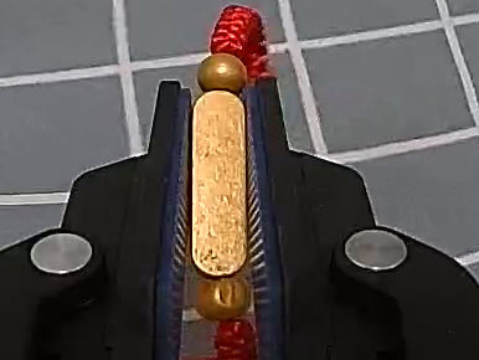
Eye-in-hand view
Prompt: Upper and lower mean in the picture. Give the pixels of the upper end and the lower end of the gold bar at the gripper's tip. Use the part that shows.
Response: (216,91) and (219,277)

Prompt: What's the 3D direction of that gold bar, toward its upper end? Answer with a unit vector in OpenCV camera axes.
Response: (-0.03, -0.89, 0.46)

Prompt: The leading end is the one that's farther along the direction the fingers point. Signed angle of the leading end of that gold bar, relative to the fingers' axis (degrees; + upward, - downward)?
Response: 29

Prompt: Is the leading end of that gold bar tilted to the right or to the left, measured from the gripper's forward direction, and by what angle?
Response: 0°

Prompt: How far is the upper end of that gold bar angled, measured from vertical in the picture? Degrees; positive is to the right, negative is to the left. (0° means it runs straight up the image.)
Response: -1

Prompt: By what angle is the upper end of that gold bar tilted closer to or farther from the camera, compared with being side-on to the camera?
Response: Farther by 27°

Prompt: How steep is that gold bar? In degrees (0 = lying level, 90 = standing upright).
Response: 8°

